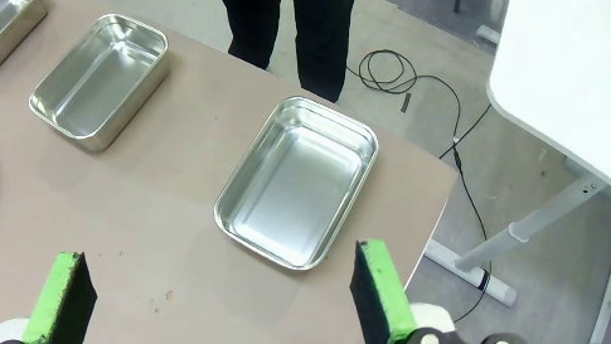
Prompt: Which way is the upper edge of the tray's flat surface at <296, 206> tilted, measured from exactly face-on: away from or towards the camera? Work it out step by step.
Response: Normal (right, down, forward): (0.08, -0.38, -0.92)
Result: Away

